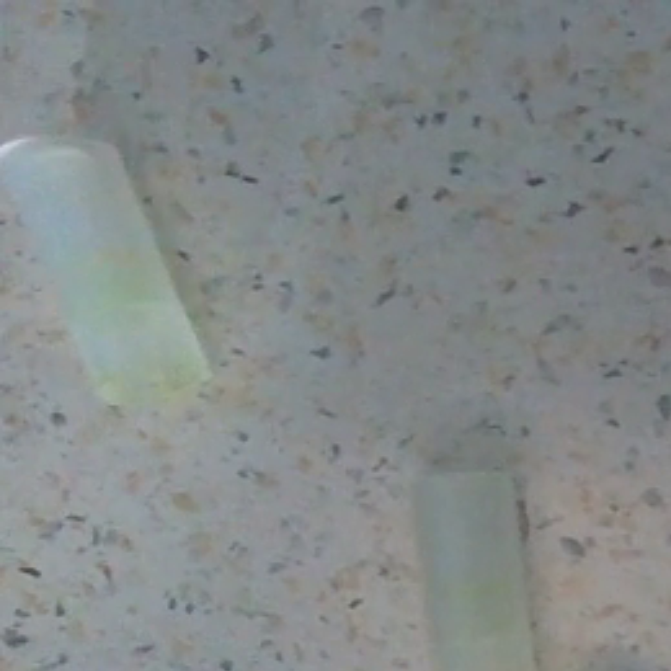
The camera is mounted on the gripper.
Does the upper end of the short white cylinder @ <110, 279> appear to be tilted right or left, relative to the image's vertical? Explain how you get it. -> Ends: upper <55, 137>; lower <157, 407>
Result: Left
